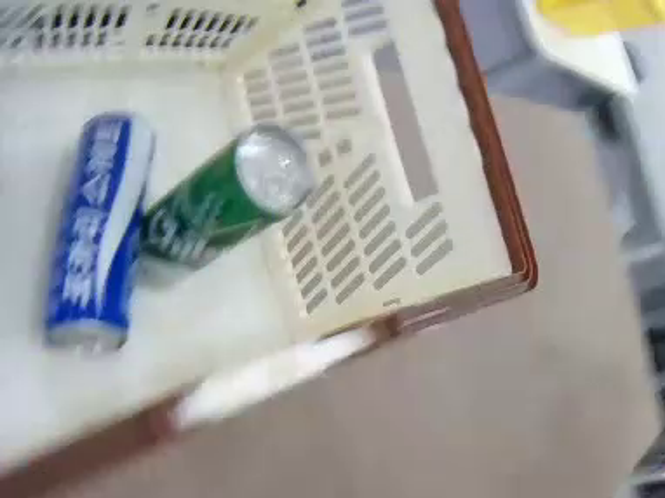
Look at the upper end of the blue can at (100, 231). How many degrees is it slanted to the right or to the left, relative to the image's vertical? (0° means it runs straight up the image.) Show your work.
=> Ends: upper (121, 113); lower (89, 350)
Result: Right by 8 degrees
